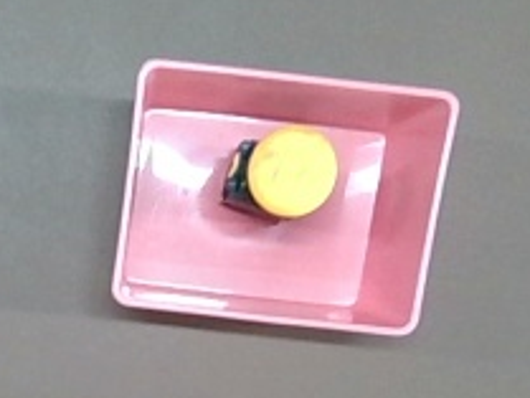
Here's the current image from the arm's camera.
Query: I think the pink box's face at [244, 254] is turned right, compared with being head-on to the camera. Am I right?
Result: Yes.
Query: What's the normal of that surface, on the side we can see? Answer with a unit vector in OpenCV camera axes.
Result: (0.21, -0.04, -0.98)
